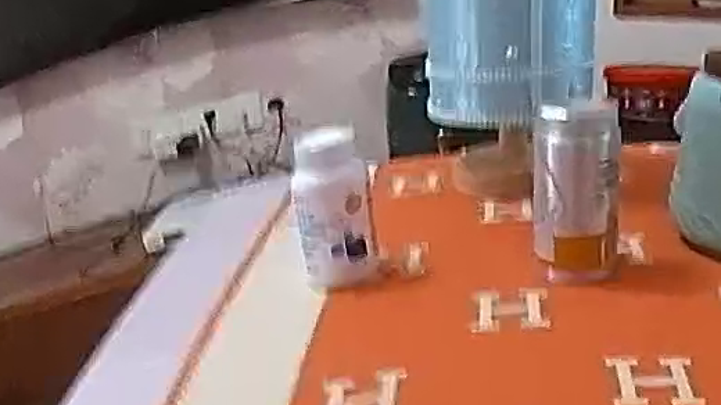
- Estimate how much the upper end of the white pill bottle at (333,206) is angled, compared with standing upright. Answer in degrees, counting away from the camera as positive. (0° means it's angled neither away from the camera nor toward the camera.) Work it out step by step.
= Ends: upper (323,127); lower (345,285)
Axis, lower to upper (right, down, forward): [-0.15, -0.96, -0.23]
Up: [-0.15, -0.94, -0.31]
Result: 5
